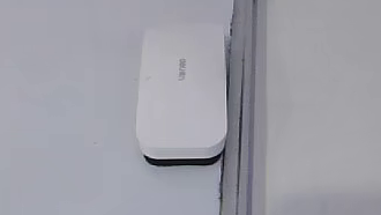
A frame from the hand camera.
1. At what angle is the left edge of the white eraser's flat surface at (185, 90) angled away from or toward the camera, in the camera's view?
0 degrees
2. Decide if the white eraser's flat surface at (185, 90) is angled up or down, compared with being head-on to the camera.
up
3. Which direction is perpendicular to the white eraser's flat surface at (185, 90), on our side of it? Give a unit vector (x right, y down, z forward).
(0.01, -0.73, -0.68)
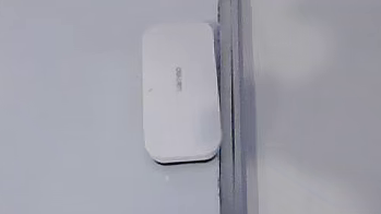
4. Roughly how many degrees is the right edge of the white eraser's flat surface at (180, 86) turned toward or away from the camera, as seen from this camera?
3 degrees toward
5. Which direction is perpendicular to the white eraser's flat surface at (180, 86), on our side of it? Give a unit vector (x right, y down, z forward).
(-0.03, -0.52, -0.85)
